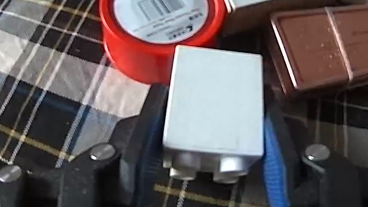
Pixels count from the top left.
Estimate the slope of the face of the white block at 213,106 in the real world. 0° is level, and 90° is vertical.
5°
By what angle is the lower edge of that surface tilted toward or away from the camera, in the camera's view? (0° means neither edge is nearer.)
Toward the camera by 22°
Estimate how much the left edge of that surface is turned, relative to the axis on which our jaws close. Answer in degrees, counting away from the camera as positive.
-4
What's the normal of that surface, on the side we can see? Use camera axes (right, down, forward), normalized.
[0.01, -0.39, -0.92]
